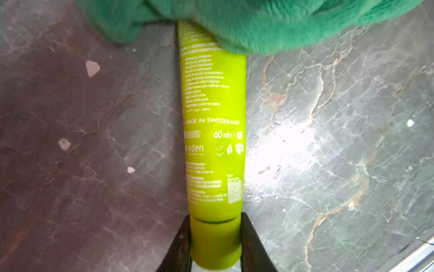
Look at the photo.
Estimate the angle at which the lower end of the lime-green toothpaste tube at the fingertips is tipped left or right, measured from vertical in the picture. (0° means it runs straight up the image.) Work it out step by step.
Ends: lower (x=219, y=269); upper (x=210, y=20)
Result: Right by 2 degrees
